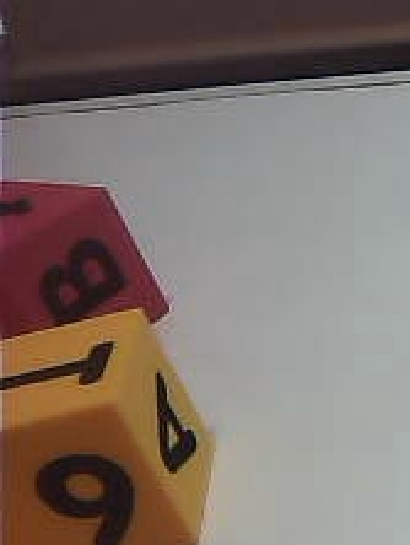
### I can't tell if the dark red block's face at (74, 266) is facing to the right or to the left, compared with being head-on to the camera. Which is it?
Right

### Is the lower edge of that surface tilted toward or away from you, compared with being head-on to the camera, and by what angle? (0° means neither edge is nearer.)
6° away

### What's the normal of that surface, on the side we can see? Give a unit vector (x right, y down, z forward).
x=0.65, y=0.09, z=-0.76

